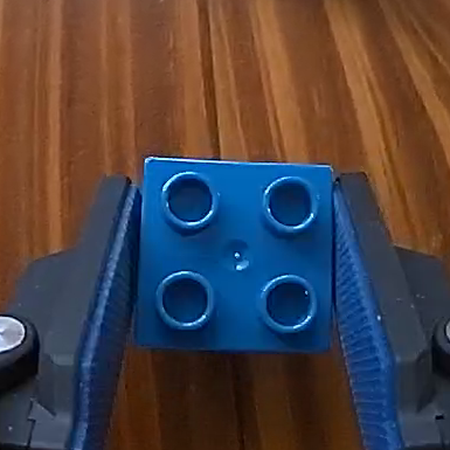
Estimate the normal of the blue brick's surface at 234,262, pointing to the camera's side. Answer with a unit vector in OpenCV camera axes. x=0.00, y=-0.08, z=-1.00
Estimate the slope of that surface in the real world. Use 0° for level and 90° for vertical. 9°
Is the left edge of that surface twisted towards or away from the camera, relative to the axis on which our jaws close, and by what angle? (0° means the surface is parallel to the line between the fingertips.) Away from the camera by 1°
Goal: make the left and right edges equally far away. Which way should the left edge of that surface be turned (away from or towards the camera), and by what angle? Turn it away from the camera by 1°
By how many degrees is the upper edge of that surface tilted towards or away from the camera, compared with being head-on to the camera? Away from the camera by 1°
